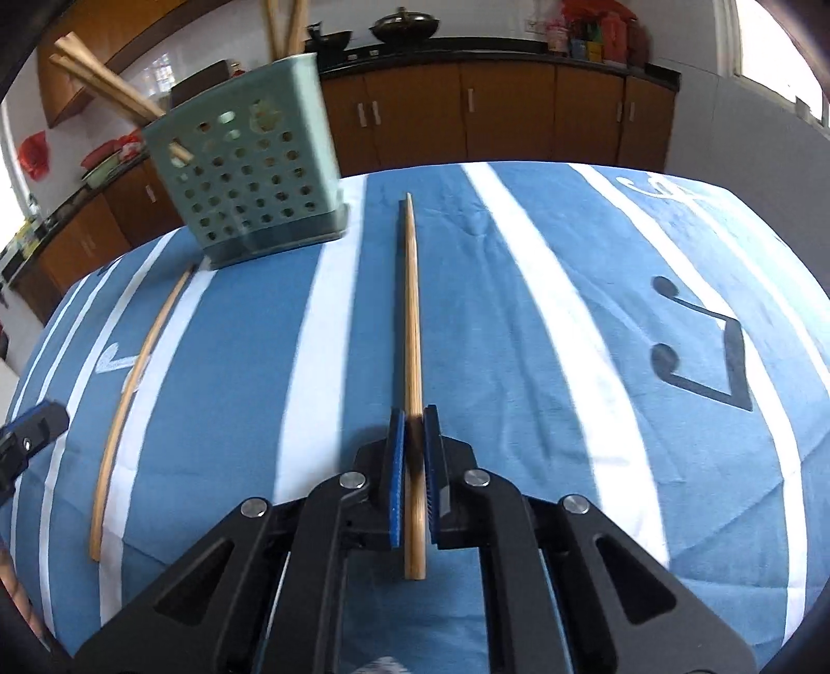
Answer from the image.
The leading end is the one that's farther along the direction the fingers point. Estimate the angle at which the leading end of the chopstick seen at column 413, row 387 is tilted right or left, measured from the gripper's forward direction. Left by 1°.
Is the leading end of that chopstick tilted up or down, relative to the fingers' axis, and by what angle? Up by 36°.
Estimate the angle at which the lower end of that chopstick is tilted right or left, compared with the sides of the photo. Right by 1°.
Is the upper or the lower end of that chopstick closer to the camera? Lower.
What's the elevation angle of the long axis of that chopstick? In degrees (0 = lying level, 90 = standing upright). 1°.
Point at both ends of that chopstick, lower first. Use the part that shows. column 417, row 579 and column 410, row 193
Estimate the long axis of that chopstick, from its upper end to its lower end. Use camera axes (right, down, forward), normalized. x=0.02, y=0.78, z=-0.63
